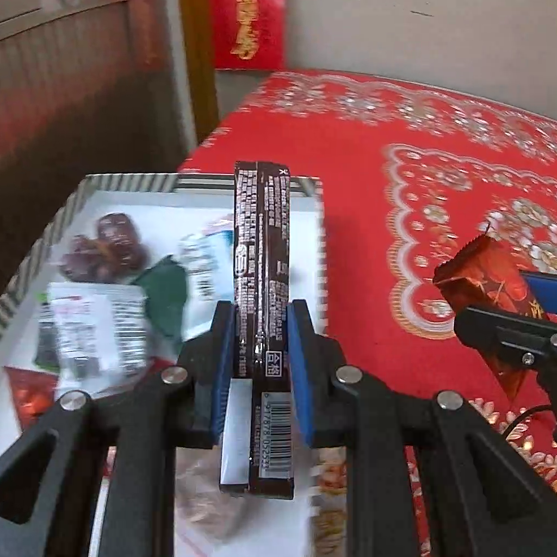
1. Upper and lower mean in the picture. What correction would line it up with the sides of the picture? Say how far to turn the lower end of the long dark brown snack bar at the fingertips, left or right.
turn it left by 3°
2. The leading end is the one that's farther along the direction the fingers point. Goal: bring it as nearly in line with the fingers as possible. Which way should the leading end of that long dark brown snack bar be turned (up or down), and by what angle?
turn it down by 44°
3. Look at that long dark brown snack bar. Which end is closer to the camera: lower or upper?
lower
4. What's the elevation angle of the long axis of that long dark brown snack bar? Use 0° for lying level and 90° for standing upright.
18°
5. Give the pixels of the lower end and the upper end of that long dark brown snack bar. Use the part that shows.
(272, 499) and (255, 161)
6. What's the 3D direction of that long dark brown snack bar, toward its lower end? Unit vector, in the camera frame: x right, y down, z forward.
[0.07, 0.93, -0.35]
